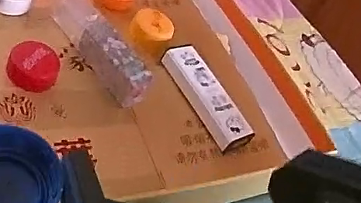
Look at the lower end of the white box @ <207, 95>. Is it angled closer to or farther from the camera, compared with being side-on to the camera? Closer.
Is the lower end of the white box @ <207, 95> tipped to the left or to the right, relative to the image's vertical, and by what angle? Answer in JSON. {"direction": "right", "degrees": 35}
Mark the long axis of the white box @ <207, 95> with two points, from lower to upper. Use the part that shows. <241, 146> and <171, 46>
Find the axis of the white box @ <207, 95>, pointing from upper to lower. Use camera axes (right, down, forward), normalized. [0.53, 0.77, -0.37]
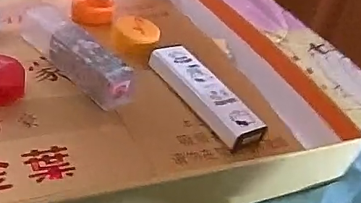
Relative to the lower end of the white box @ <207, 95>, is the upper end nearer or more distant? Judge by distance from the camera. More distant.
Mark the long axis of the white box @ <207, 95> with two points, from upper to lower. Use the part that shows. <157, 46> and <254, 145>
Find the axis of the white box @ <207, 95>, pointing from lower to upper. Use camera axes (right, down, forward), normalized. [-0.59, -0.63, 0.50]
